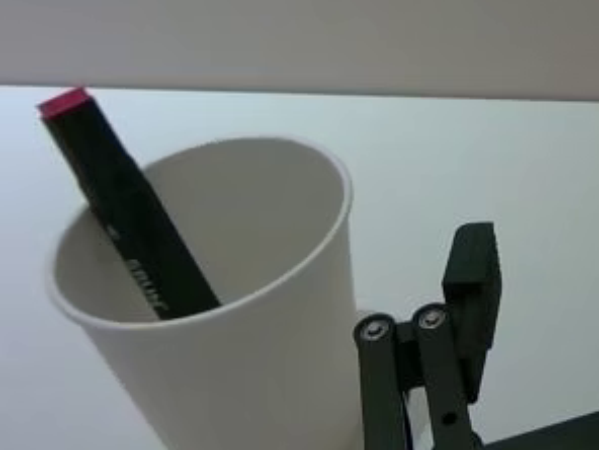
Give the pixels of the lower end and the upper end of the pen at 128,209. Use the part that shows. 195,320 and 60,95
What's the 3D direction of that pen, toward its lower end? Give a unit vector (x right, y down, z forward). (0.47, 0.84, 0.26)
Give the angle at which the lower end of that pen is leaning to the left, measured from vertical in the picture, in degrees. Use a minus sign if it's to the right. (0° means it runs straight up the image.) -31
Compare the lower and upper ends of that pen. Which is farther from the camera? lower
